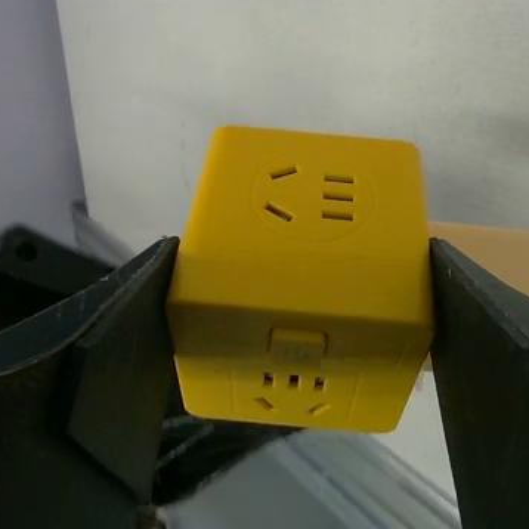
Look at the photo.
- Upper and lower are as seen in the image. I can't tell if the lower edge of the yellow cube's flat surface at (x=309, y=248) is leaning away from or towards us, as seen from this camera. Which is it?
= towards
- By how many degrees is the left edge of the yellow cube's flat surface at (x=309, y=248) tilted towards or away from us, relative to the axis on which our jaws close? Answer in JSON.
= {"direction": "towards", "degrees": 3}
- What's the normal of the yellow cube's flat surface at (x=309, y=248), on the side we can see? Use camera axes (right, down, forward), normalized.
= (0.00, -0.55, -0.84)
